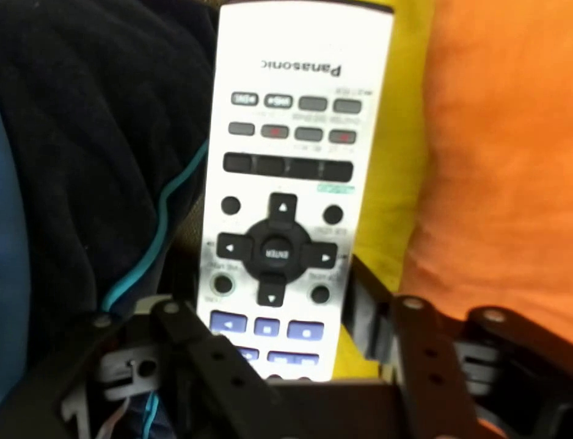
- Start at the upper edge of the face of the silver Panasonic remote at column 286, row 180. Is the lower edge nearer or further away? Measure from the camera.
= further away
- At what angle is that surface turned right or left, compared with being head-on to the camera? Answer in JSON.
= {"direction": "right", "degrees": 4}
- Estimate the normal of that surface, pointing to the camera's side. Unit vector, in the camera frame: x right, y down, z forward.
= (0.07, 0.24, -0.97)
